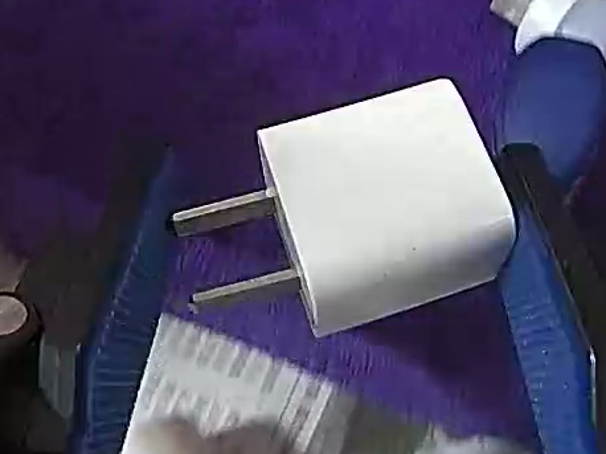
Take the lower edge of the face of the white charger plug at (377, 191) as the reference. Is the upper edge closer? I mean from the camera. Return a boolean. False
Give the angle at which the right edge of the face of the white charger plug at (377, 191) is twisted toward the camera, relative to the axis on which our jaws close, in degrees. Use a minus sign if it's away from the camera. 2
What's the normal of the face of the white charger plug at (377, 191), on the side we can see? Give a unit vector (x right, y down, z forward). (-0.06, -0.31, -0.95)
